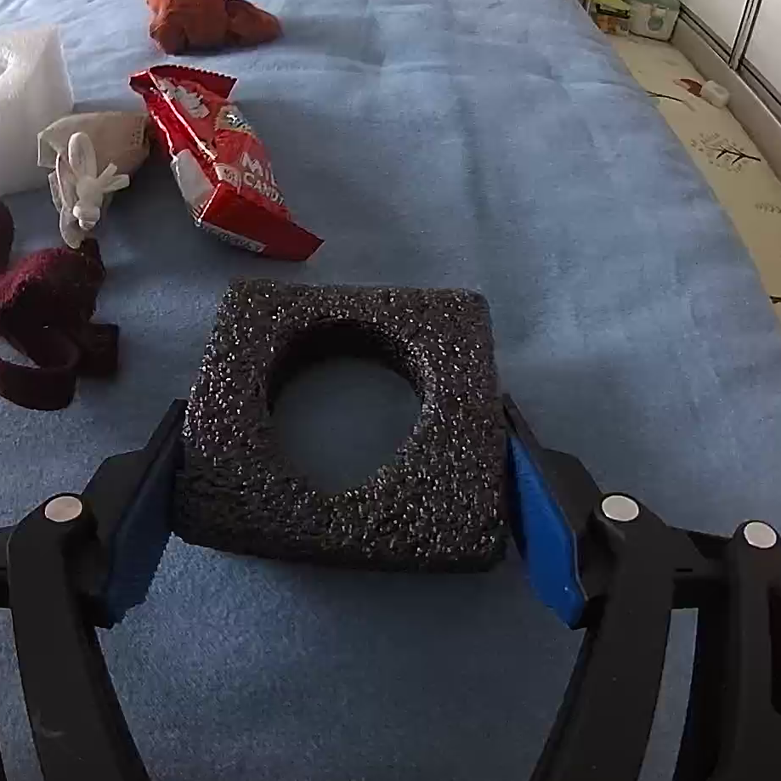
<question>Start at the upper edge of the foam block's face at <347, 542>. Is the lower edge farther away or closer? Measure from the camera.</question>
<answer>closer</answer>
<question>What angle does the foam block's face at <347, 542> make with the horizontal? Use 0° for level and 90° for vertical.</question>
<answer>3 degrees</answer>
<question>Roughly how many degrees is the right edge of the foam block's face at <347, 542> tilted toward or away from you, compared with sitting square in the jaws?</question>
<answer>3 degrees toward</answer>
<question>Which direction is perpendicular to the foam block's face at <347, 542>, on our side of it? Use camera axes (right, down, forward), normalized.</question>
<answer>x=0.03, y=-0.53, z=-0.85</answer>
